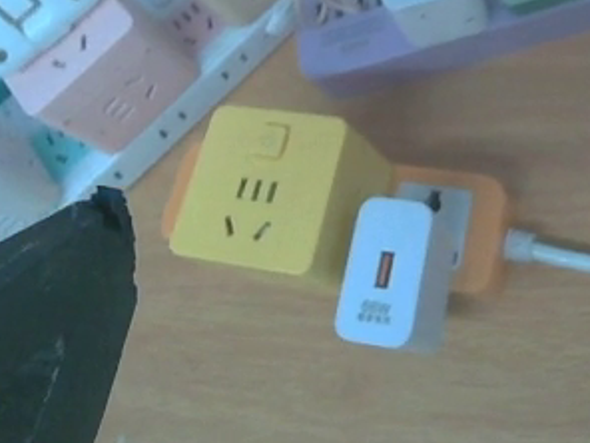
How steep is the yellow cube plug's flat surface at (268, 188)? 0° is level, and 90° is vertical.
1°.

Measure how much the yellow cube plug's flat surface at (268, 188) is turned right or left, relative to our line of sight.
Left by 27°.

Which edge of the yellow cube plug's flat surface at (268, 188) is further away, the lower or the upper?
The upper edge.

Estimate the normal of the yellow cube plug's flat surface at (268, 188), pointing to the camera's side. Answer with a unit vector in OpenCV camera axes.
[-0.41, -0.23, -0.88]

